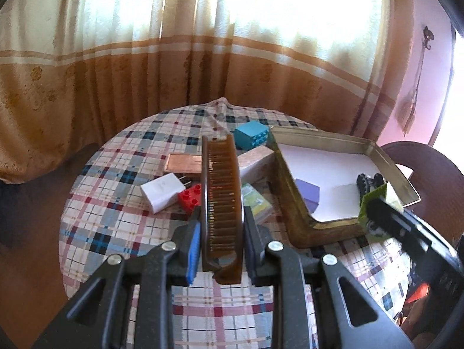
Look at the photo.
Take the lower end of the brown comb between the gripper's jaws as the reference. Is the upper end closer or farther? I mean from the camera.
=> Farther.
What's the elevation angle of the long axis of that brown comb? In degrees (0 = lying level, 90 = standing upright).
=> 28°.
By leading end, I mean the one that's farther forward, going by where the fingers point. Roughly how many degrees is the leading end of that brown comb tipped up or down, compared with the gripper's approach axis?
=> 53° up.
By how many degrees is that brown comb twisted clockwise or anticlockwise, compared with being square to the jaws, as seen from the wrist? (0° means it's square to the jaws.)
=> 2° anticlockwise.
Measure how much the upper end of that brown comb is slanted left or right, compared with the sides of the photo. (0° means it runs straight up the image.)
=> 1° left.
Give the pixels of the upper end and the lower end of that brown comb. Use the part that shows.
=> (219,127) and (223,284)
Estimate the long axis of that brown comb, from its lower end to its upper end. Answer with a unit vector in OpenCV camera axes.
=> (-0.04, -0.94, 0.33)
